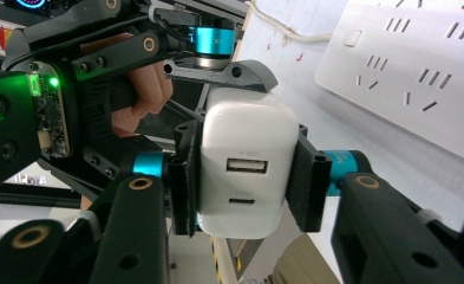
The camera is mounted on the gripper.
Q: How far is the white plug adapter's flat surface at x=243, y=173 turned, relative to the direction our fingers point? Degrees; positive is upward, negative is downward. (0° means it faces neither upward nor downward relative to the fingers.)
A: 0
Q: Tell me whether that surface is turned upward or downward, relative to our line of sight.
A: downward
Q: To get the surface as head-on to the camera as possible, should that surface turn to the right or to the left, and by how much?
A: turn it 6 deg to the left
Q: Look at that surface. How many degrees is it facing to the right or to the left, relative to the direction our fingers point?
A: 1 deg to the left
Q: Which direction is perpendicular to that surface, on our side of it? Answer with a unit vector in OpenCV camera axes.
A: (0.06, 0.32, -0.95)
